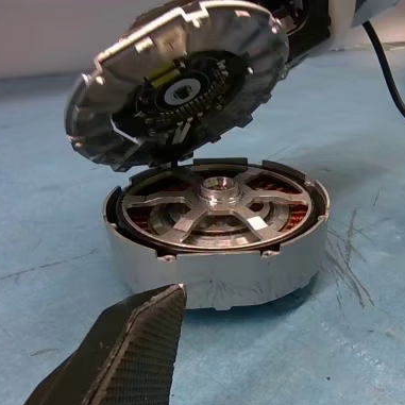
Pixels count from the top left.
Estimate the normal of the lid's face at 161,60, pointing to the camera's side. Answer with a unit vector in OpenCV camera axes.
(0.47, 0.84, -0.27)
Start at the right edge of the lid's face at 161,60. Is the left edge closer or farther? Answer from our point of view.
closer
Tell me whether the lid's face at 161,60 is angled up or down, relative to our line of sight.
down
